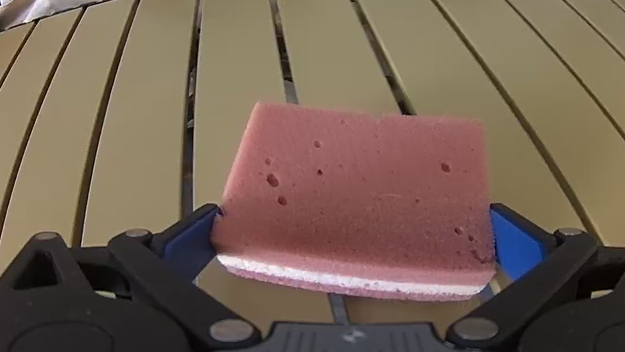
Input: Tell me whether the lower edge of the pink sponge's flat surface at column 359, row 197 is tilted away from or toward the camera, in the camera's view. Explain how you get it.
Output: Normal (right, down, forward): [-0.05, -0.55, -0.83]
Result: toward
